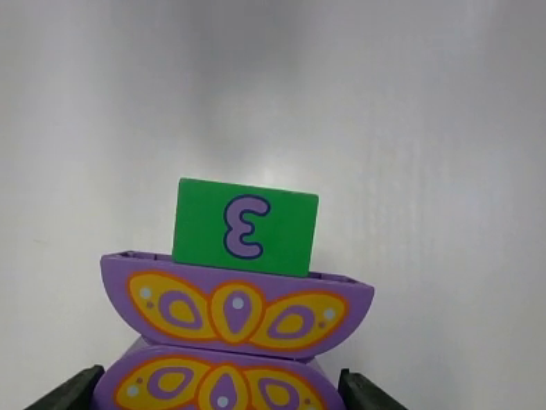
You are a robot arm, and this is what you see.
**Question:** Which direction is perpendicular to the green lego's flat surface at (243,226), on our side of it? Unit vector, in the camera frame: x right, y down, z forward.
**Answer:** [0.06, -0.04, -1.00]

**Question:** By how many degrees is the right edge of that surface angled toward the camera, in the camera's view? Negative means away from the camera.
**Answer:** 0

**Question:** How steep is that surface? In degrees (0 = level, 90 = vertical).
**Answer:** 10°.

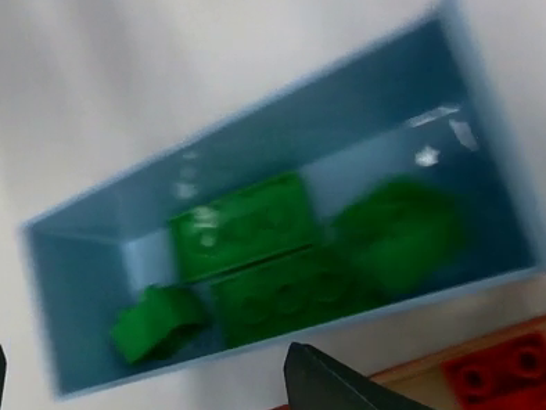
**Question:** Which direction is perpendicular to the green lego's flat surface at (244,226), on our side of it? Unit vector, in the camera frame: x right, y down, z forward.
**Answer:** [-0.32, -0.12, -0.94]

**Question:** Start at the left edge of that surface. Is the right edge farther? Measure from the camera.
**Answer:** Nope.

